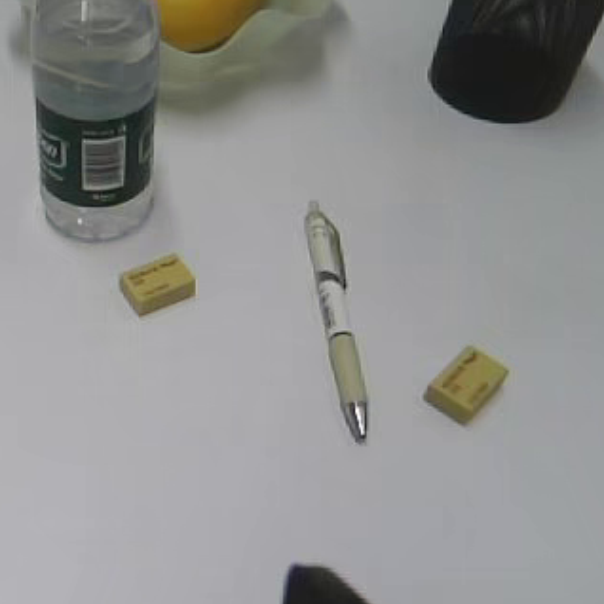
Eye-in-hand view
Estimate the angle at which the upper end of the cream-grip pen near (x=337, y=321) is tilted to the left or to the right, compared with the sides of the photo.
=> left by 11 deg
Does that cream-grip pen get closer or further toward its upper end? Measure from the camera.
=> further
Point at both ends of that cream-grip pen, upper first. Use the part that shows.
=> (x=315, y=201) and (x=360, y=442)
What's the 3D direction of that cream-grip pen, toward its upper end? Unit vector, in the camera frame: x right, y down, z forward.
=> x=-0.12, y=-0.74, z=0.66
